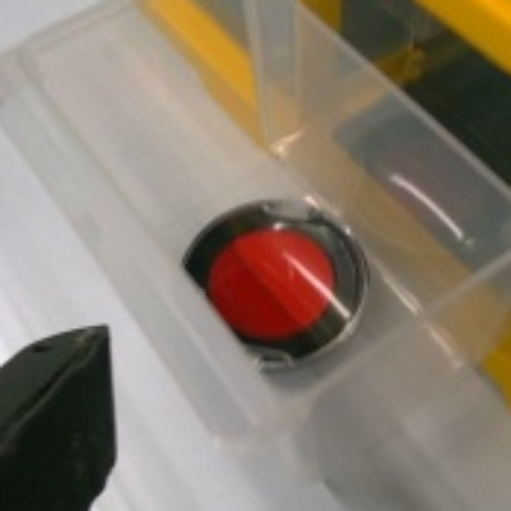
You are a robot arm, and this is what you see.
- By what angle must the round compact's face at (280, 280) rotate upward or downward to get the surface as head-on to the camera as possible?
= turn it down by 27 deg
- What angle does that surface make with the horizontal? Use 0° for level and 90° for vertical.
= 3 deg
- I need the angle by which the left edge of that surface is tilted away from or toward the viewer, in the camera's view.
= away by 3 deg
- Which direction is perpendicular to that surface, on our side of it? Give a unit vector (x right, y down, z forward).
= [-0.08, -0.49, -0.87]
